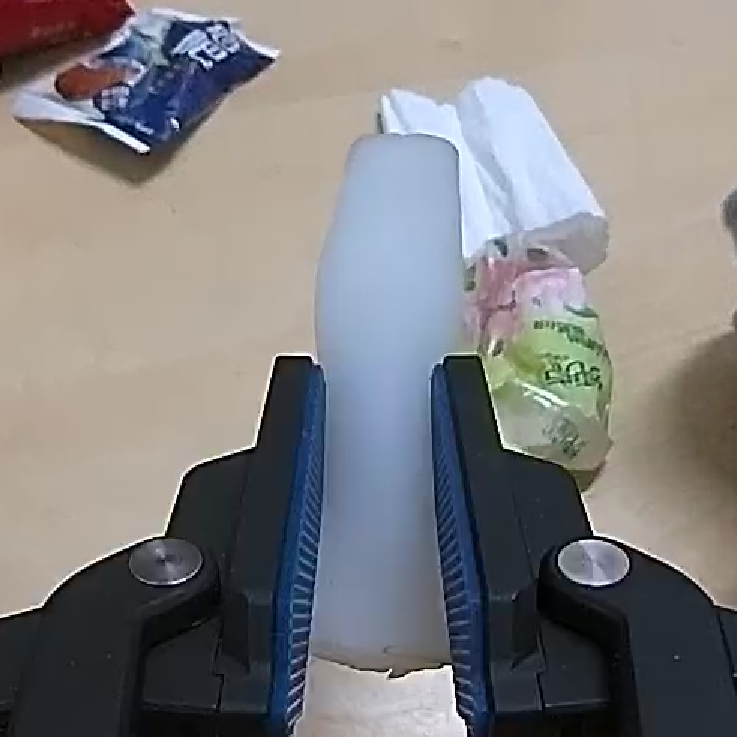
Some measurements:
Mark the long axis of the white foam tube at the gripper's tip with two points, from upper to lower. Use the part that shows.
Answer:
(x=394, y=134) and (x=367, y=670)
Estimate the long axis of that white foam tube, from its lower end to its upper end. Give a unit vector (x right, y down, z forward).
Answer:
(0.05, -0.90, 0.43)
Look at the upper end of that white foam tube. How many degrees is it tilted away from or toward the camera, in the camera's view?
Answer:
26 degrees away from the camera.
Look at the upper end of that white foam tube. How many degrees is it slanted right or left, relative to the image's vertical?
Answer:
3 degrees right.
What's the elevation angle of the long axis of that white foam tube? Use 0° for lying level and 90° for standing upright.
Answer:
17 degrees.
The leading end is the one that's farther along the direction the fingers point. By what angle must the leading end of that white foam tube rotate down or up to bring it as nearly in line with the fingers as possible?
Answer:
Turn it 35 degrees down.
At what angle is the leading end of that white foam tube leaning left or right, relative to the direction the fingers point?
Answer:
4 degrees right.
